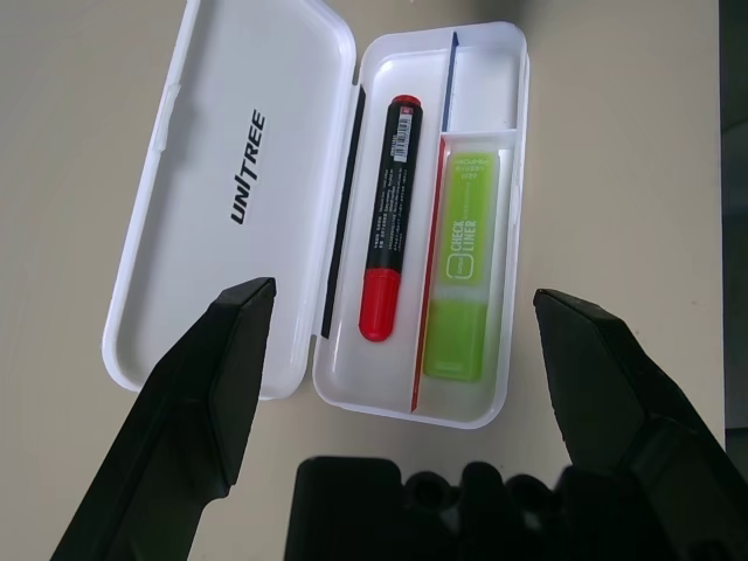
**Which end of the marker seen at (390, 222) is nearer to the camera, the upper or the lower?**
The lower end.

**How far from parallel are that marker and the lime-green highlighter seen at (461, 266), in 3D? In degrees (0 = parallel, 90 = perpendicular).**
1 degree.

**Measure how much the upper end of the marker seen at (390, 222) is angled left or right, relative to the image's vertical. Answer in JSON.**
{"direction": "right", "degrees": 8}

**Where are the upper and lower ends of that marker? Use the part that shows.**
(407, 95) and (374, 341)

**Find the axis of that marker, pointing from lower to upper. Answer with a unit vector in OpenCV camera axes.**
x=0.14, y=-0.97, z=0.18

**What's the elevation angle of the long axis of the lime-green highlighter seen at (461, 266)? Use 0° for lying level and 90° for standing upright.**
1 degree.

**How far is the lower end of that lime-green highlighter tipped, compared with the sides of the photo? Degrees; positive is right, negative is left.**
-6

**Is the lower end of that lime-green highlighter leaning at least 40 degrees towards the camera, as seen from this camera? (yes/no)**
No.

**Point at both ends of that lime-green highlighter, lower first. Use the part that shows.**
(449, 378) and (474, 151)

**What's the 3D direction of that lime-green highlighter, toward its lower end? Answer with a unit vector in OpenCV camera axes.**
x=-0.14, y=0.97, z=-0.19

